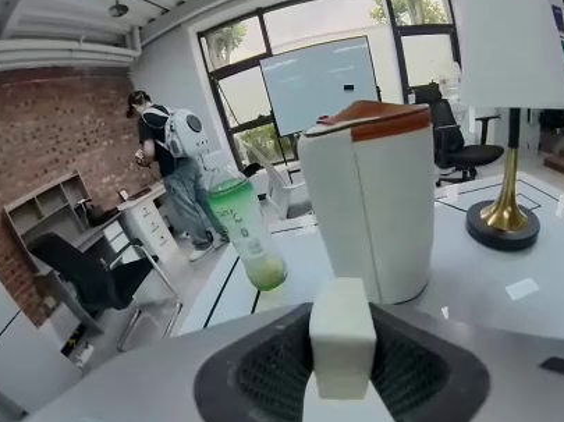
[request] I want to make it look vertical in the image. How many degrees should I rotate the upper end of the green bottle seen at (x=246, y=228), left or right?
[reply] turn it 24 deg right
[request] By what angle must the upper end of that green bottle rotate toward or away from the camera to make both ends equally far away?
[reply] turn it 24 deg away from the camera
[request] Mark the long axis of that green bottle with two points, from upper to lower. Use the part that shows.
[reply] (x=221, y=168) and (x=274, y=287)
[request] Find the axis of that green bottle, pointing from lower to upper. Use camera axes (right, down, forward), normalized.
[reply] [-0.31, -0.88, -0.35]
